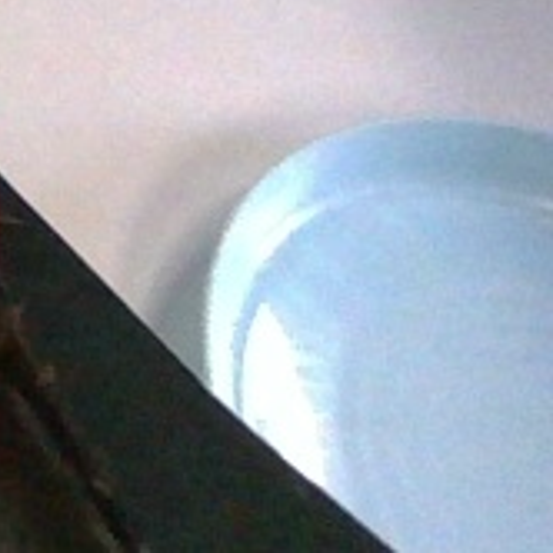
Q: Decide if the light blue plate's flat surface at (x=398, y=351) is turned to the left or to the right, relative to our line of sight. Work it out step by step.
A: Normal (right, down, forward): [0.43, -0.47, -0.77]
Result: right
